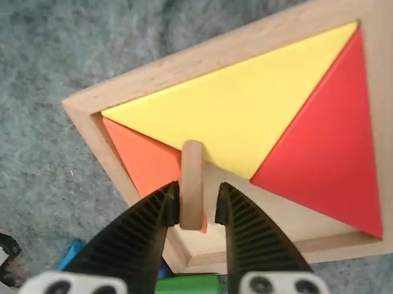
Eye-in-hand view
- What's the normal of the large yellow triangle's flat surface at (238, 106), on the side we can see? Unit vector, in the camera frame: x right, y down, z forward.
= [-0.10, 0.53, -0.84]
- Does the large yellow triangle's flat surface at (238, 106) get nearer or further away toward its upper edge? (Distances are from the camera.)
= Nearer
